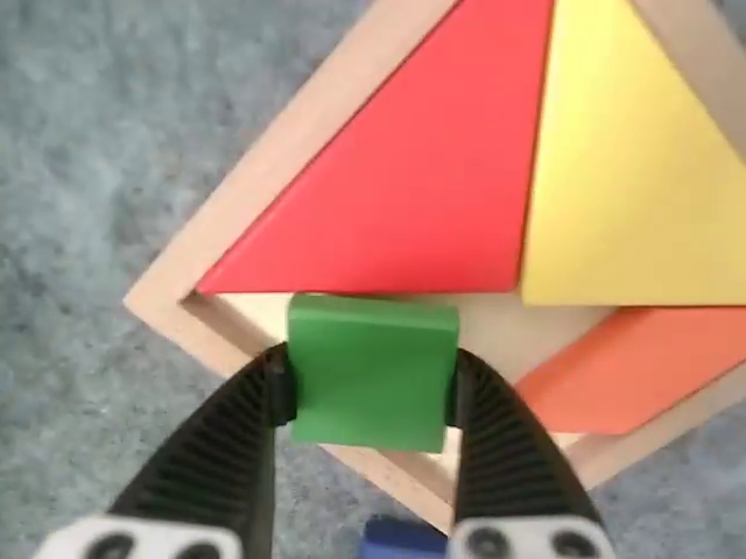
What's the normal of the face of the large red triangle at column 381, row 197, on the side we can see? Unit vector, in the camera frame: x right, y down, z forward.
[-0.03, 0.46, -0.89]
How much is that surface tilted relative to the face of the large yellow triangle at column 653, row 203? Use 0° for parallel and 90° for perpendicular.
2°
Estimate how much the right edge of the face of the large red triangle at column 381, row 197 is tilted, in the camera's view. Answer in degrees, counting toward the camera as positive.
1
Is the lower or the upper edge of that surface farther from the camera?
the lower edge
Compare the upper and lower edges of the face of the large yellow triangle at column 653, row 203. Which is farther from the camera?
the lower edge
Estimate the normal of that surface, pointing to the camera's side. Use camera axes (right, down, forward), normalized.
[-0.07, 0.45, -0.89]
